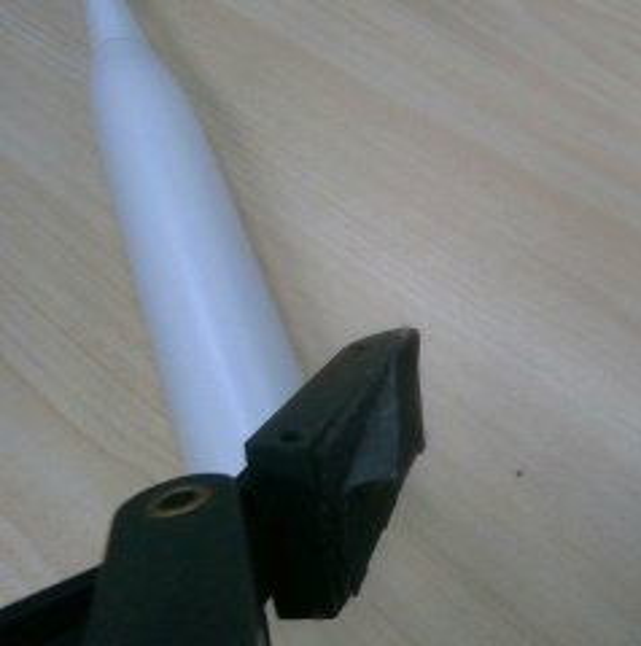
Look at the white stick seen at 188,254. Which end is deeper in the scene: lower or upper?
The upper end.
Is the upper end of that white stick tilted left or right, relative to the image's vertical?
Left.
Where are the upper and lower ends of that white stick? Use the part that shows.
104,0 and 257,464
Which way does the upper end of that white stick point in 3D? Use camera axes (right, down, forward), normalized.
[-0.31, -0.80, 0.51]
